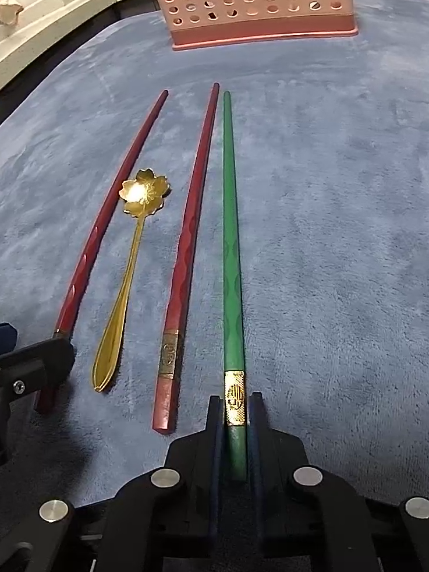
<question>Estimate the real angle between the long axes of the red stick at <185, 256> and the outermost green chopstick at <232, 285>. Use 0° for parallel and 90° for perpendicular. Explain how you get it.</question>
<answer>Ends: lower <164, 433>; upper <216, 82>
Axis, upper to lower (right, down, forward): (-0.07, 0.85, -0.52)
Other ends: upper <227, 91>; lower <238, 481>
Other axis, lower to upper: (0.00, -0.85, 0.53)
Result: 4°</answer>
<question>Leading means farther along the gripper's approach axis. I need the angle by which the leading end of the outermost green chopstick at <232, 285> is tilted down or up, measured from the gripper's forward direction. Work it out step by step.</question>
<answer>Ends: upper <227, 91>; lower <238, 481>
Axis, lower to upper (right, down, forward): (0.00, -0.85, 0.53)
Fingers: (0.06, -0.17, 0.98)
Result: up by 48°</answer>
